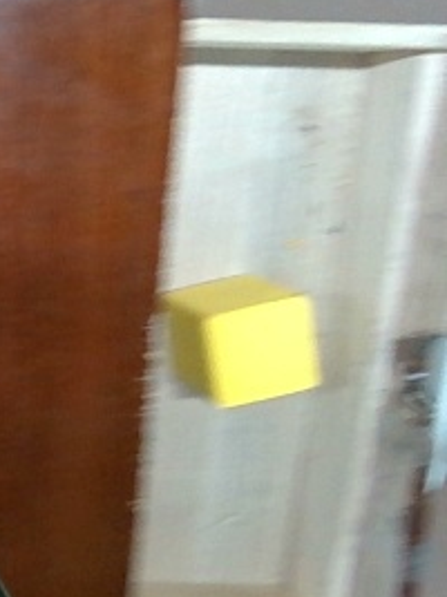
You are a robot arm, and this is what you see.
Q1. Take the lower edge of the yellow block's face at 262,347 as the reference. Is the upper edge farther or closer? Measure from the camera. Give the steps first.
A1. Normal (right, down, forward): [0.49, 0.19, -0.85]
Result: Closer.

